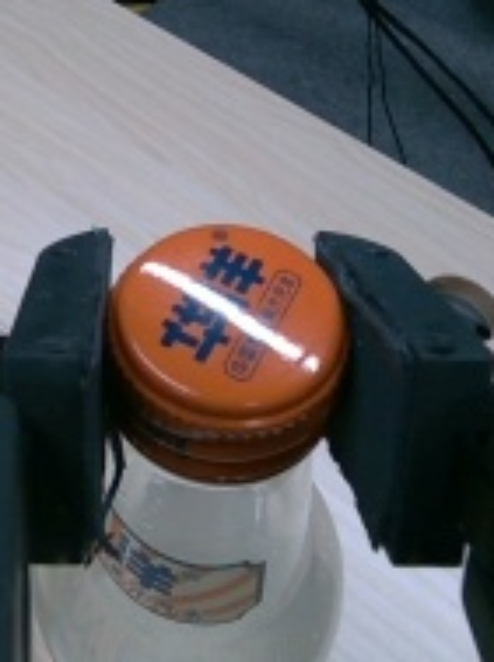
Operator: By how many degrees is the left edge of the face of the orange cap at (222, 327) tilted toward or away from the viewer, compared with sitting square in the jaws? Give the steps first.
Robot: Normal (right, down, forward): (0.13, -0.60, -0.79)
Line between the fingertips: (0.99, 0.00, 0.14)
Result: 1° toward
